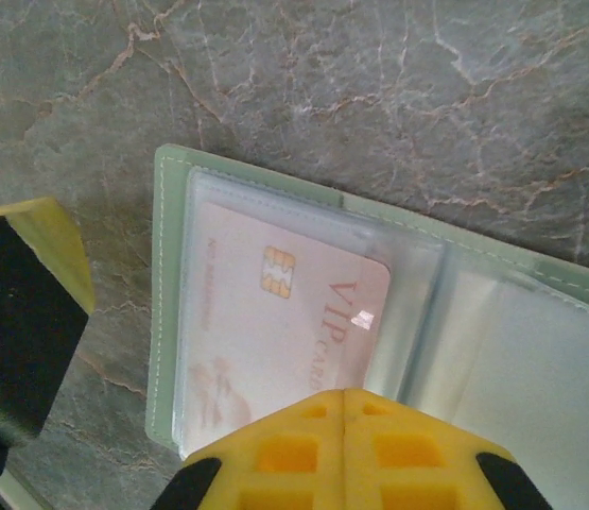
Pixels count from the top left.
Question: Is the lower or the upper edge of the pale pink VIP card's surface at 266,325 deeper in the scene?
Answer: lower

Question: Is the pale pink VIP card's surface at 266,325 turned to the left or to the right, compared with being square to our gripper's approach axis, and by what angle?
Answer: left by 31°

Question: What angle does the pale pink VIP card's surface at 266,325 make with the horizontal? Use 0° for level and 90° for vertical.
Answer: 1°

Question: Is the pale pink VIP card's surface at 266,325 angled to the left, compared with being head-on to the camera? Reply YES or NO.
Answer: YES

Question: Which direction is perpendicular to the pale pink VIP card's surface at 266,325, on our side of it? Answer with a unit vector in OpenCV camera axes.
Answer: (-0.59, 0.18, -0.78)

